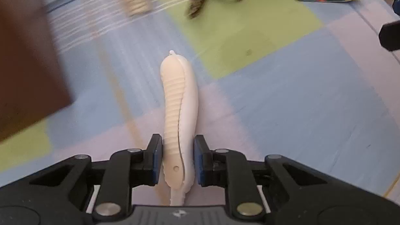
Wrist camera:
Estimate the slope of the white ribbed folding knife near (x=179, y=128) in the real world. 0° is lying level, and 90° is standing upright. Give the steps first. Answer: Ends: lower (x=181, y=205); upper (x=178, y=50)
Axis, upper to lower (right, down, forward): [0.06, 0.91, -0.40]
Up: [0.05, -0.36, -0.93]
Result: 3 deg
